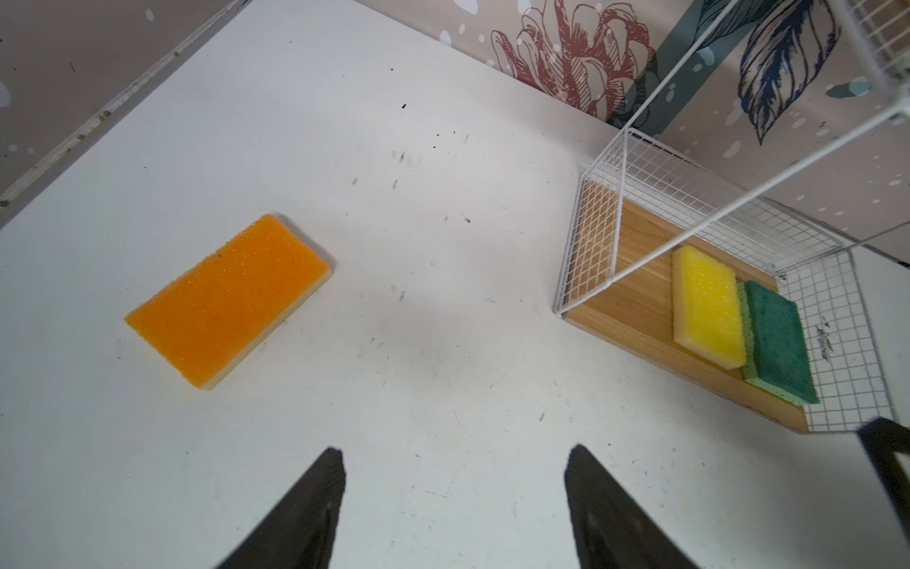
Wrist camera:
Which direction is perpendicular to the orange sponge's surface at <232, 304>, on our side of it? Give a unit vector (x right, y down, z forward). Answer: (0.33, -0.36, -0.87)
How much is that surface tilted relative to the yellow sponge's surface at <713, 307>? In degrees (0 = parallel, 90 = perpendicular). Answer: 4 degrees
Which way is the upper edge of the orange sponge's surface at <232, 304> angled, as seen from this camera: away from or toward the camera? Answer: away from the camera
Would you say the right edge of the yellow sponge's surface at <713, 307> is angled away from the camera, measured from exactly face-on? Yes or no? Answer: yes
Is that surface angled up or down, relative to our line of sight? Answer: up
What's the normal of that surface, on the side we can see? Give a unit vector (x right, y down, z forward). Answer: (0.28, -0.41, -0.87)
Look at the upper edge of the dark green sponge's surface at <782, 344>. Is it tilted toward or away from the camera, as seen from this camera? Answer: away from the camera
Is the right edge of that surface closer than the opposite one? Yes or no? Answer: no
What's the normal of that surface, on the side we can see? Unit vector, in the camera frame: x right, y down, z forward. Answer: (0.27, -0.42, -0.86)
